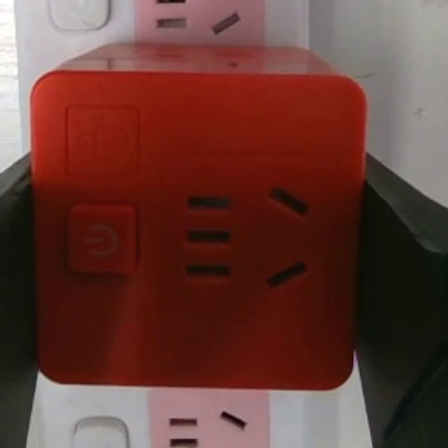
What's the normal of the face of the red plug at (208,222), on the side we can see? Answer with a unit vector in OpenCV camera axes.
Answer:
[0.00, 0.35, -0.94]
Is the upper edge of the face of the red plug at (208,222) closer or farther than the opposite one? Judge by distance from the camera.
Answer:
closer
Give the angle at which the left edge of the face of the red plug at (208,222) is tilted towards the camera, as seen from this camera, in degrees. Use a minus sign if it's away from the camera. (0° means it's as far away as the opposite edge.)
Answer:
-1
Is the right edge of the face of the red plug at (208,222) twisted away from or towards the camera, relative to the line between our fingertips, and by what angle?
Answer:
towards the camera by 1 degree
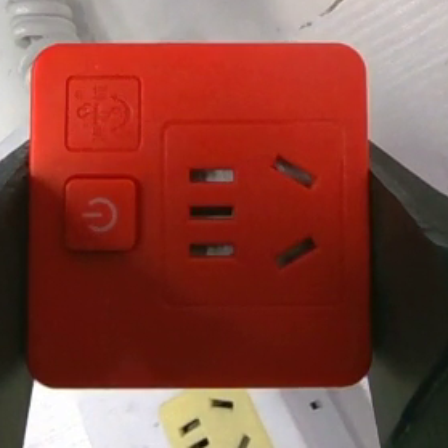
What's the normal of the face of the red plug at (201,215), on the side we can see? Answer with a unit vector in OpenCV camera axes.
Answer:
[0.01, 0.16, -0.99]
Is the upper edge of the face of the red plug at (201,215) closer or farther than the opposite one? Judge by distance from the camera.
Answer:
closer
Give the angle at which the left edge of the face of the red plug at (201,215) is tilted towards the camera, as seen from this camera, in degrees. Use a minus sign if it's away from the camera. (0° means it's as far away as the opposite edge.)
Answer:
-1
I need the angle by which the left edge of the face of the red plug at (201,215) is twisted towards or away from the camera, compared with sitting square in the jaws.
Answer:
0 degrees
